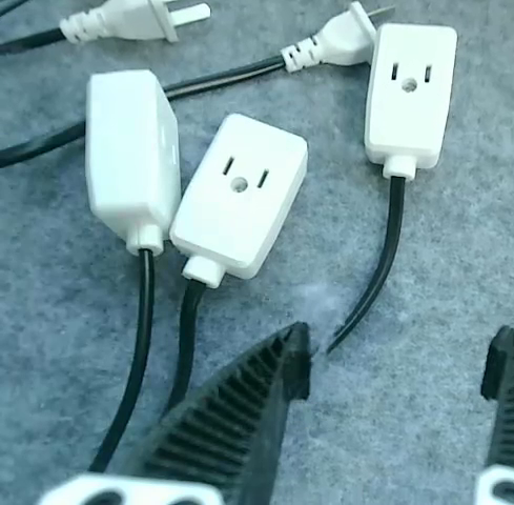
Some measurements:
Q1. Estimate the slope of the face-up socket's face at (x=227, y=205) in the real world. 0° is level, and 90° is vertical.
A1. 2 degrees

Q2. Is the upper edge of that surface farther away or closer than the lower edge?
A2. Farther away

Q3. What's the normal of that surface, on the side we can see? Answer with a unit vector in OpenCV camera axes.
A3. (-0.03, -0.32, -0.95)

